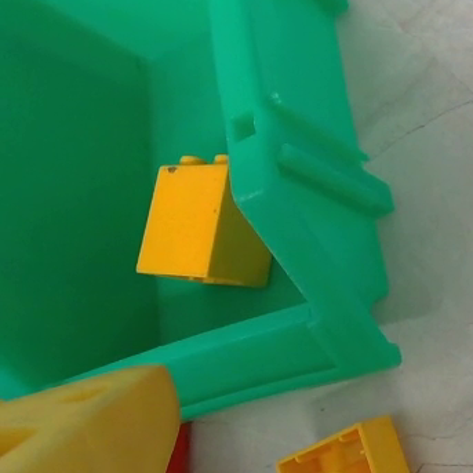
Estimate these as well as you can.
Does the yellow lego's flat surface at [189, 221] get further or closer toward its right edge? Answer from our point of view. closer
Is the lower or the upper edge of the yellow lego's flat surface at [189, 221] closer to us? lower
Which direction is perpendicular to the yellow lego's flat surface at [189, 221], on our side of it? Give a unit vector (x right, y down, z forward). x=-0.63, y=-0.19, z=-0.75
